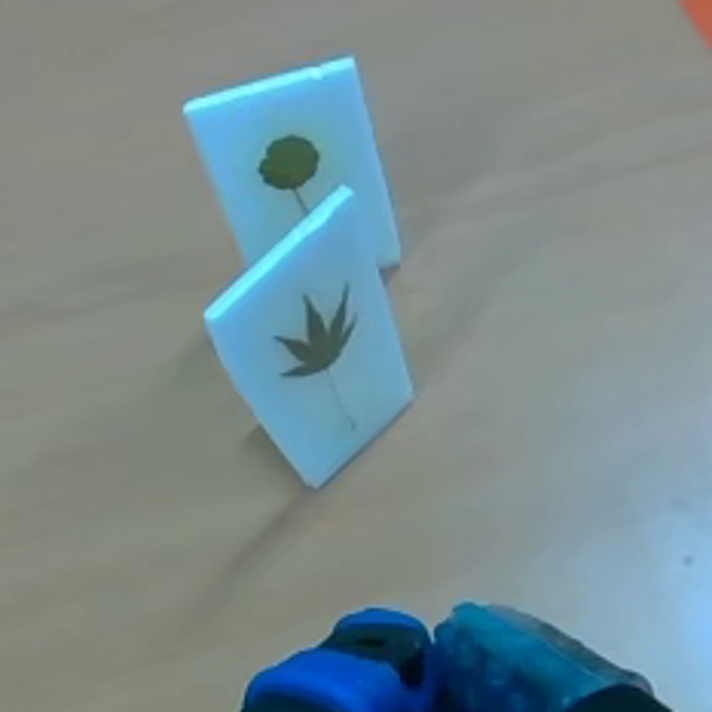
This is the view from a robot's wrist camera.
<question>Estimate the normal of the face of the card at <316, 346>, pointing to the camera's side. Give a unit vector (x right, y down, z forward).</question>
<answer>[0.68, 0.42, -0.61]</answer>
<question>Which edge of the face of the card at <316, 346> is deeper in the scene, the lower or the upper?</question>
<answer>Lower.</answer>
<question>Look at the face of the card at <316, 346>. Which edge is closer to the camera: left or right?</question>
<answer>Left.</answer>
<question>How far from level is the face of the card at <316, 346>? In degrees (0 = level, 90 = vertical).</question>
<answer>85 degrees.</answer>
